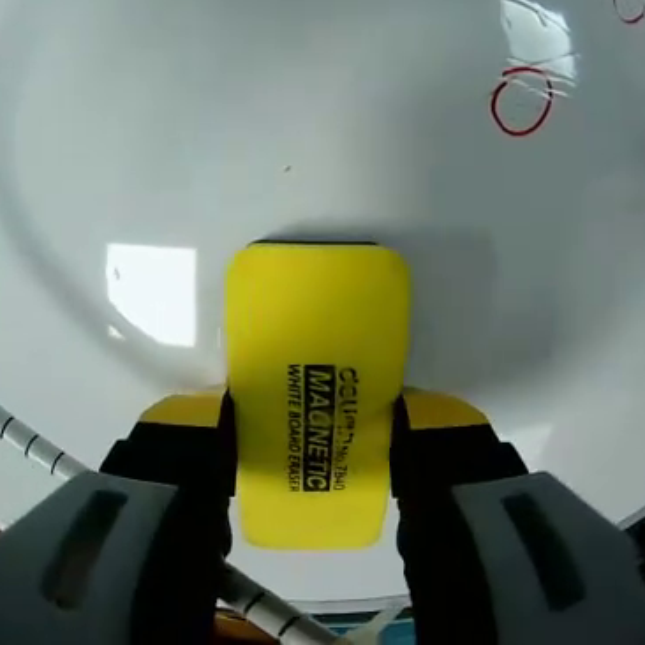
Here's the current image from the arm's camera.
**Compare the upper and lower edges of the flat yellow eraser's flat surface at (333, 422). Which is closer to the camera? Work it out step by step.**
Normal (right, down, forward): (0.01, 0.18, -0.98)
Result: Upper

